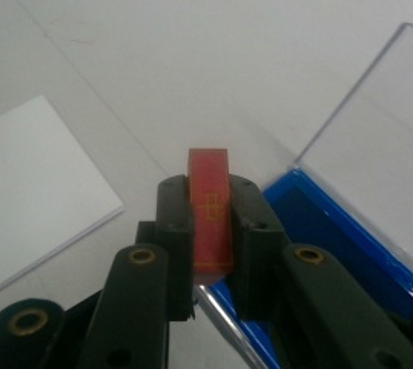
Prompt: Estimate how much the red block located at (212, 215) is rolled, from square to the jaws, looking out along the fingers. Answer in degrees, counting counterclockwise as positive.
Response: 1

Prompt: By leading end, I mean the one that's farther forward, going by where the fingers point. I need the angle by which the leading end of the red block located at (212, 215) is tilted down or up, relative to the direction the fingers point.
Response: up by 47 degrees

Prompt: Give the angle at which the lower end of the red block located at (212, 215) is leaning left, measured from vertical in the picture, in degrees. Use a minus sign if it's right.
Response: -3

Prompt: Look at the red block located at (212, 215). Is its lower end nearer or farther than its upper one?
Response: nearer

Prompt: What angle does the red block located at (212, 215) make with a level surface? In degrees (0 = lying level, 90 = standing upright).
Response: 5 degrees

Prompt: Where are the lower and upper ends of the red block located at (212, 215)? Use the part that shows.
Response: (215, 283) and (208, 149)

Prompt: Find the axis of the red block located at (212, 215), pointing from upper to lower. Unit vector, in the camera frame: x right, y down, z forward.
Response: (0.05, 0.90, -0.42)

